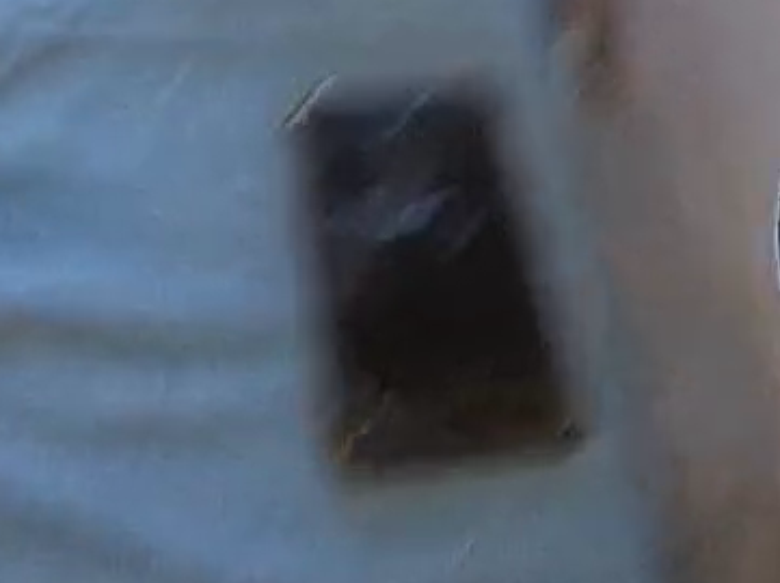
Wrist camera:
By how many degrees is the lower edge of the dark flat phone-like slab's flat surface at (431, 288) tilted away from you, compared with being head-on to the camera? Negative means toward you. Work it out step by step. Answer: Normal (right, down, forward): [-0.01, -0.61, -0.79]
Result: -38
